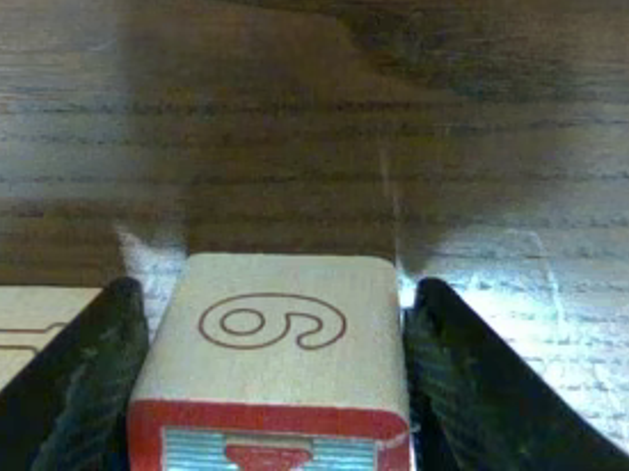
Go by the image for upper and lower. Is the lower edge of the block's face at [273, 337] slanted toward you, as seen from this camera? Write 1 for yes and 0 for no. 1
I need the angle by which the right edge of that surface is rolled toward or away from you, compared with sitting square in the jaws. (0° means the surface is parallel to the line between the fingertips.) 4° toward.
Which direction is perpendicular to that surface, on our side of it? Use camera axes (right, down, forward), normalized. x=-0.03, y=-0.88, z=-0.47
